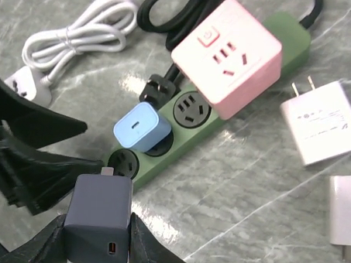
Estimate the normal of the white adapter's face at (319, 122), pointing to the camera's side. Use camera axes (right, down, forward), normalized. [-0.29, -0.17, -0.94]
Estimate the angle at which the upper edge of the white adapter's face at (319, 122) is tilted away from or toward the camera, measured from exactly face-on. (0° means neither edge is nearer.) 11° away
